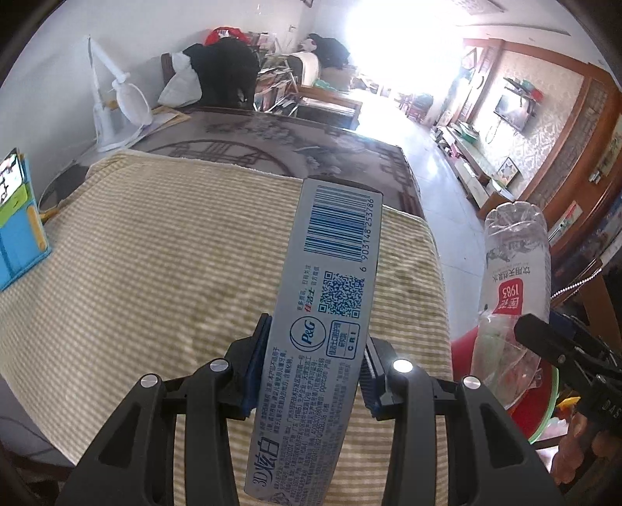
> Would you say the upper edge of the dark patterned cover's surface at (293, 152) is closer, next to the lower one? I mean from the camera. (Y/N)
N
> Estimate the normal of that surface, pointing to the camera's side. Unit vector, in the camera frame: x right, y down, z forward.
(0.19, -0.62, -0.76)
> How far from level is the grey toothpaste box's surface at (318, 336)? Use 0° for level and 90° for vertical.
24°
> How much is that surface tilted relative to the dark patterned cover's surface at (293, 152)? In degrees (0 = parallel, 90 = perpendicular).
24°
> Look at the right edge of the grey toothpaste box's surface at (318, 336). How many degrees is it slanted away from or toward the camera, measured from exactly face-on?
away by 4°
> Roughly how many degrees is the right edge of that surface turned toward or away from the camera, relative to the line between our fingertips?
away by 2°
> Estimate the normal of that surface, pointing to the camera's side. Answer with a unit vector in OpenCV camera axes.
(0.04, -0.28, -0.96)
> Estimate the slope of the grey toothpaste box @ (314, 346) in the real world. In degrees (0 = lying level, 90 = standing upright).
23°
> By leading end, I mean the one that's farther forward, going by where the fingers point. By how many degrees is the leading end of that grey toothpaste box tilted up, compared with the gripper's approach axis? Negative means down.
60
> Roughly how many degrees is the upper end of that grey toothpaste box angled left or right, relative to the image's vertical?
right by 12°
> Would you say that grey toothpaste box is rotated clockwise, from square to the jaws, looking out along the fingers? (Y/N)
Y
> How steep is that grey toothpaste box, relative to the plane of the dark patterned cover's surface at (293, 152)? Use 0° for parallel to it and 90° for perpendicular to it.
23°
